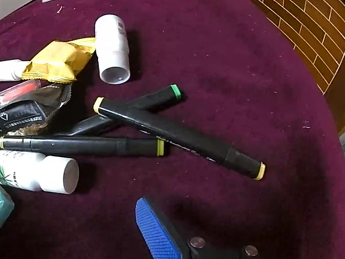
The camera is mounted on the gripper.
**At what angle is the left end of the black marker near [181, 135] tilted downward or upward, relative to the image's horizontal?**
up by 23 deg

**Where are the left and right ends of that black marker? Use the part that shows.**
[94, 102] and [263, 175]

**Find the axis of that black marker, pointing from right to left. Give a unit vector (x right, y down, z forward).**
[-0.93, -0.36, 0.04]

